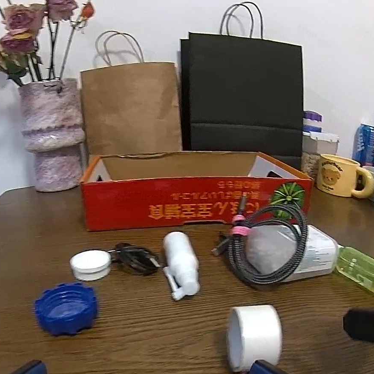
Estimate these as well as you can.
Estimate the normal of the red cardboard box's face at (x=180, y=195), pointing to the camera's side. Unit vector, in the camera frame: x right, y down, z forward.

x=0.16, y=0.31, z=-0.94

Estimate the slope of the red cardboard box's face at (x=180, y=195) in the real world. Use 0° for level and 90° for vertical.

87 degrees

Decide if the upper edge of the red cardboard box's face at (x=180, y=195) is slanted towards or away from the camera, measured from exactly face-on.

towards

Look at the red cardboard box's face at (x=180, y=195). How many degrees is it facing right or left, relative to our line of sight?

right by 8 degrees

